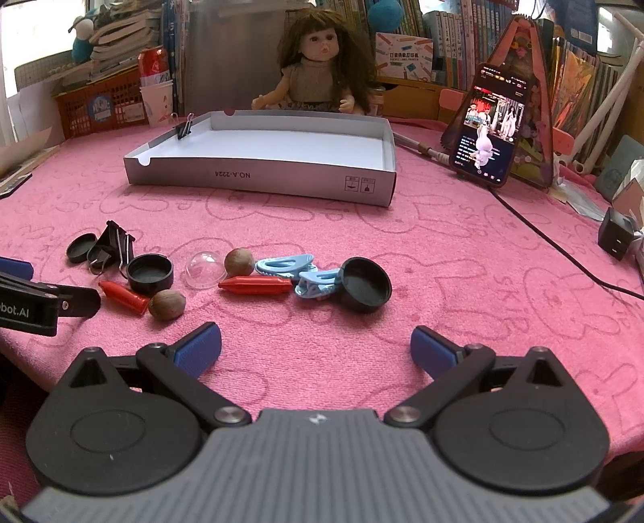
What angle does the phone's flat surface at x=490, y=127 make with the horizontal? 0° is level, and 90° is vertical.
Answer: 60°
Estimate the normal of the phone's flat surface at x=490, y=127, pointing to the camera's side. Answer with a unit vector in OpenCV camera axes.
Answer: (-0.43, 0.08, -0.90)
